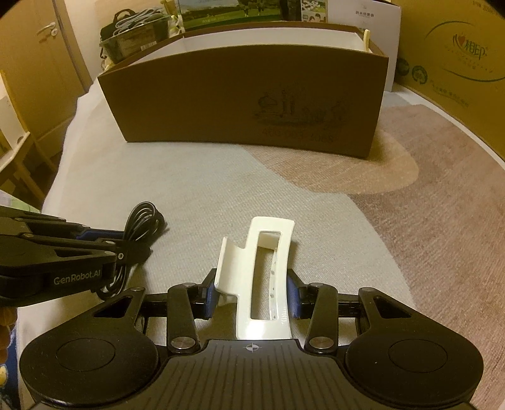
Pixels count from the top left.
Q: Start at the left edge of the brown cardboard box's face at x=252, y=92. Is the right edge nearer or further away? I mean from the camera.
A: Nearer
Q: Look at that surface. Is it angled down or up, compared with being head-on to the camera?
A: Down
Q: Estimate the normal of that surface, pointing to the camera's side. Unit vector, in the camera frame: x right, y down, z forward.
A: x=-0.26, y=0.77, z=-0.59
